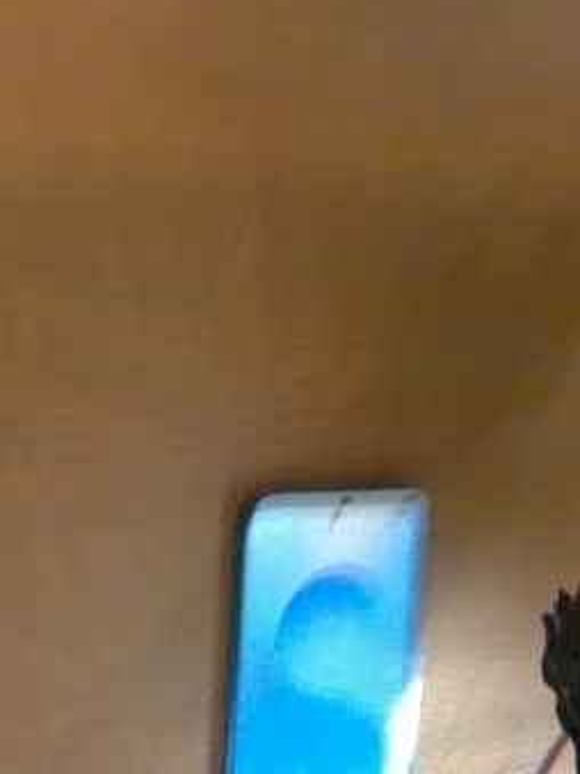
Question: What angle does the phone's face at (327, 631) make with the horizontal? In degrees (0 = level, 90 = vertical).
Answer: 1°

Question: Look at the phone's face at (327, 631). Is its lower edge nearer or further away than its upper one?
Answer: Further away

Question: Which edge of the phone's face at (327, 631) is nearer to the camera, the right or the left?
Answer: Left

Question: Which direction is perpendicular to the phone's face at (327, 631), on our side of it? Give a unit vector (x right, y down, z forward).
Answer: [0.46, 0.11, -0.88]

